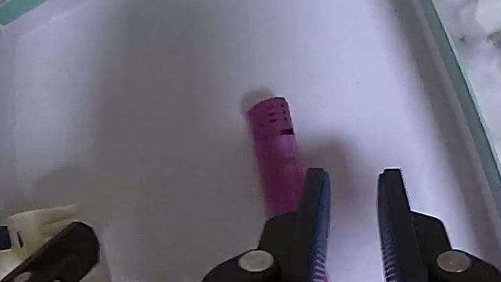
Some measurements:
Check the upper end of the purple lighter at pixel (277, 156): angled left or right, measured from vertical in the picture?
Left.
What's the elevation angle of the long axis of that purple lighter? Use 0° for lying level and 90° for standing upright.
5 degrees.
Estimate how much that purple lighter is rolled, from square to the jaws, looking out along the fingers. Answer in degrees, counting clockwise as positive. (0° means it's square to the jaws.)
-14
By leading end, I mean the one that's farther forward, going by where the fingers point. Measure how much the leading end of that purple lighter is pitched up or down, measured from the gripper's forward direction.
Up by 59 degrees.
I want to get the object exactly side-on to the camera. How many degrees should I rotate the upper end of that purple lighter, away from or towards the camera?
Turn it towards the camera by 7 degrees.
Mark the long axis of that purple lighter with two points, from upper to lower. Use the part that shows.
(267, 98) and (288, 214)
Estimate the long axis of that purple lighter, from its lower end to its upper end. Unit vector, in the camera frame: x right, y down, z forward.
x=-0.15, y=-0.98, z=0.16
